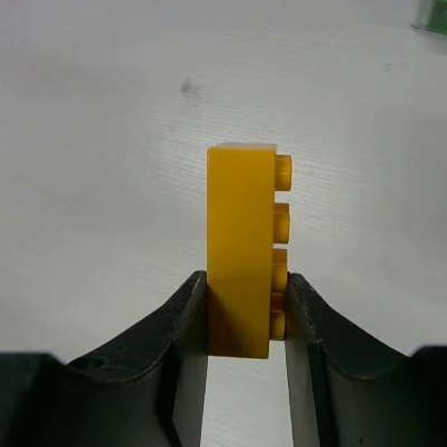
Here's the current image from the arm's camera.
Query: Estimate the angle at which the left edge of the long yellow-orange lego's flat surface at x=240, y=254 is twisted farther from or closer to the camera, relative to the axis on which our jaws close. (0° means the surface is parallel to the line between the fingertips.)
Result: 4° farther
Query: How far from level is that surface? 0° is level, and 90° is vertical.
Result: 23°
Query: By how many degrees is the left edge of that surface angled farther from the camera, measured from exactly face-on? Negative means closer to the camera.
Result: 6
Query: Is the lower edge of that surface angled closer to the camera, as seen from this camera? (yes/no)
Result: No
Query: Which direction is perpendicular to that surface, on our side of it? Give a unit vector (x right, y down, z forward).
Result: [-0.15, 0.21, -0.97]
